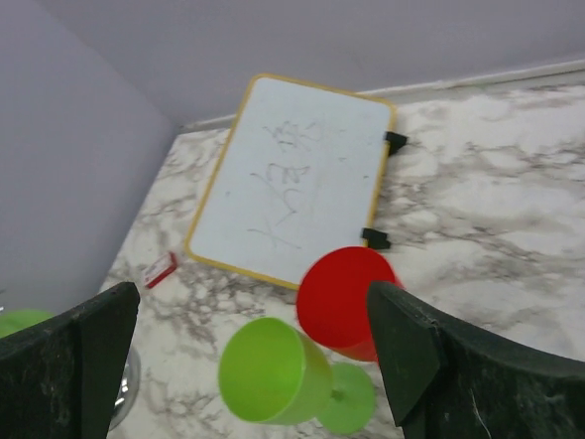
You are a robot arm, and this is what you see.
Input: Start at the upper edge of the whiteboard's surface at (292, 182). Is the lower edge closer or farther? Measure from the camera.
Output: closer
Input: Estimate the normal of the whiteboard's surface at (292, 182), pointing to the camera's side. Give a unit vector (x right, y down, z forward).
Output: [0.05, -0.42, -0.91]
